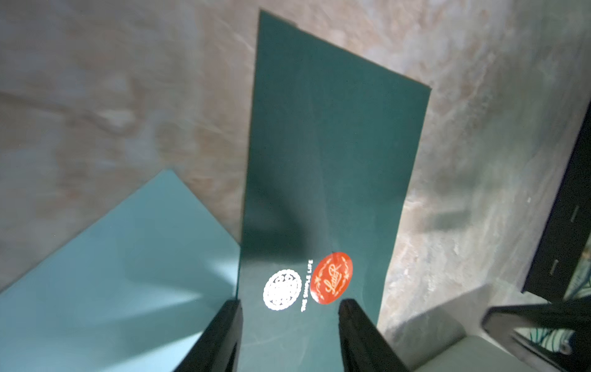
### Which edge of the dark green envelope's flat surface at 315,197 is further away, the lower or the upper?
lower

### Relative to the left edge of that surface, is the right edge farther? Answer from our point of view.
yep

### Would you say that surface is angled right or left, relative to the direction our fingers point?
right

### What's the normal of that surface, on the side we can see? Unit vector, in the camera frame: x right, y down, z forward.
[0.49, 0.23, -0.84]

